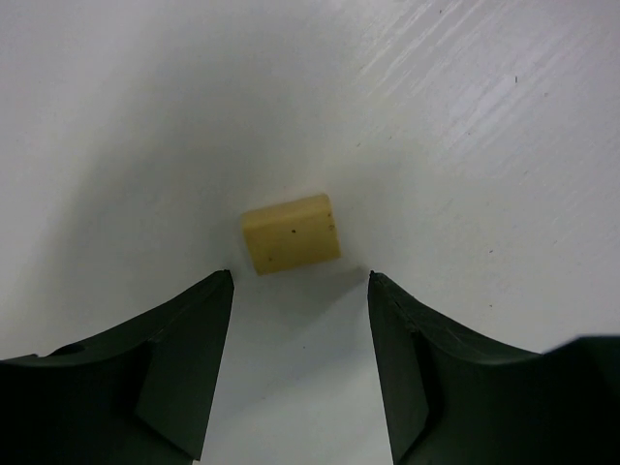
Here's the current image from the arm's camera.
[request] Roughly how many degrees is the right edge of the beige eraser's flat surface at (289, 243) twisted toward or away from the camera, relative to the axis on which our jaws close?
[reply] 3° away from the camera
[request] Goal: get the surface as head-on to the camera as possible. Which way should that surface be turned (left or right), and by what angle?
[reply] 0°
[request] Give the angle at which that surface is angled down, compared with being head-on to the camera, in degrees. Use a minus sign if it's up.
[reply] 28
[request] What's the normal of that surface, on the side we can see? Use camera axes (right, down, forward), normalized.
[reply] (0.04, 0.45, -0.89)
